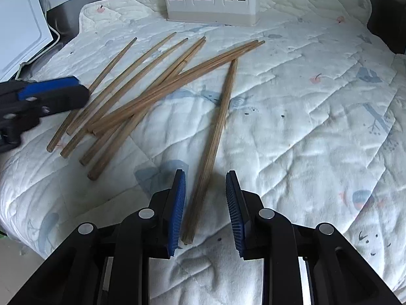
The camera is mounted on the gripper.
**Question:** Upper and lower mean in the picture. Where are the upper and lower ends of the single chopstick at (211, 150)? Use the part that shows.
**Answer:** (236, 56) and (184, 243)

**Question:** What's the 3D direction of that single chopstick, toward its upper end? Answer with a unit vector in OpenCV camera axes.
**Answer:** [0.24, -0.81, 0.53]

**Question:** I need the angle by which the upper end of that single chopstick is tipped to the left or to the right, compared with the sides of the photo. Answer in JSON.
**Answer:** {"direction": "right", "degrees": 15}

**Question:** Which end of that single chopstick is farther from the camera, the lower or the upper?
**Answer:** The upper end

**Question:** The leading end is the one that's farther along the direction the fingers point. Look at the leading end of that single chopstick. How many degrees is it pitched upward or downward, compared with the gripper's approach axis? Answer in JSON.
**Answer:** {"direction": "up", "degrees": 35}

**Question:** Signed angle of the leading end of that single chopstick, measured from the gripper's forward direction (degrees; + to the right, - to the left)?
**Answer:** 17

